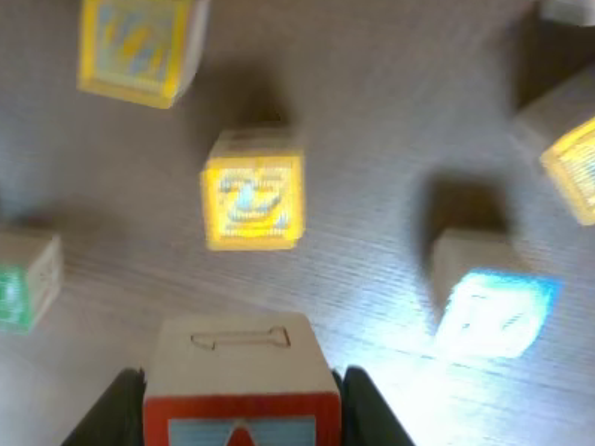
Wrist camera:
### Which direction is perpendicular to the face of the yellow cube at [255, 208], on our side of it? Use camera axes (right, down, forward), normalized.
(-0.01, 0.45, -0.89)

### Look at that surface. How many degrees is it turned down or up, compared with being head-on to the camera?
down by 25 degrees

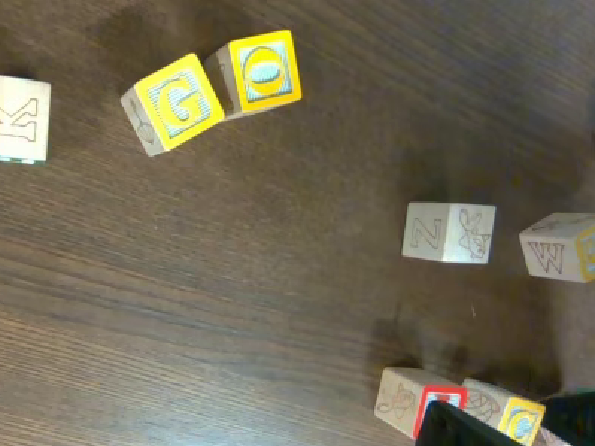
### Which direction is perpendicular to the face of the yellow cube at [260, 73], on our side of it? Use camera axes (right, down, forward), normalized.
(0.51, 0.06, -0.86)

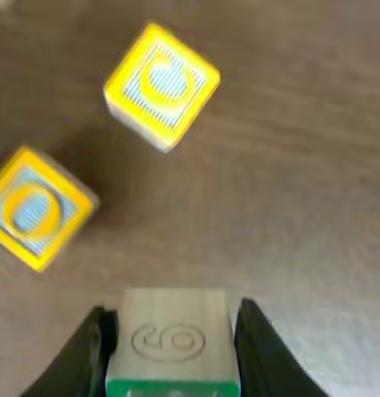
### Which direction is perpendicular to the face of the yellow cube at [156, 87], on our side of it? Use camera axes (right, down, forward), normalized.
(0.15, 0.06, -0.99)

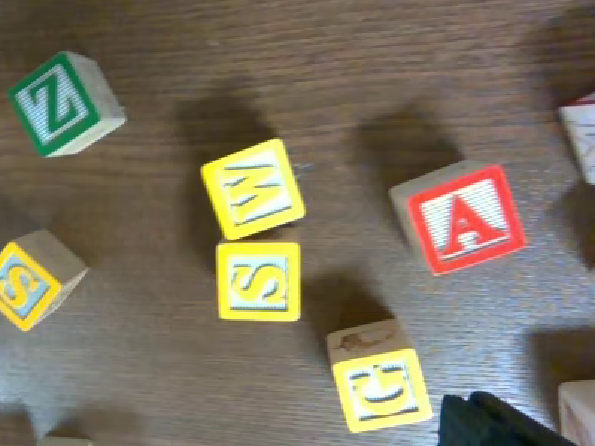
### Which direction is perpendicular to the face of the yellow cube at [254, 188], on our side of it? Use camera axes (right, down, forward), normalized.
(0.02, 0.18, -0.98)

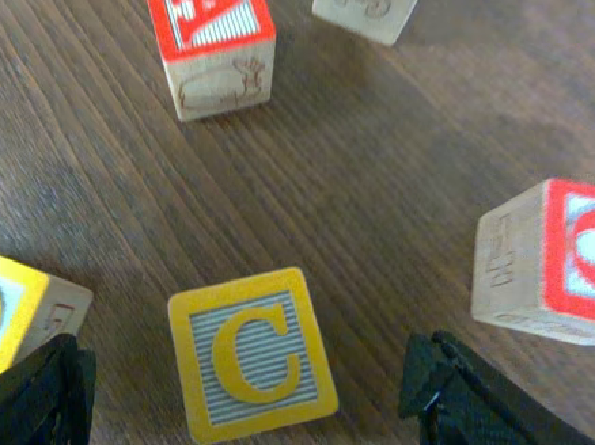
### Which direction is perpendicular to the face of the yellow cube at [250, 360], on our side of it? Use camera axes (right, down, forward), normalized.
(0.11, -0.27, -0.96)

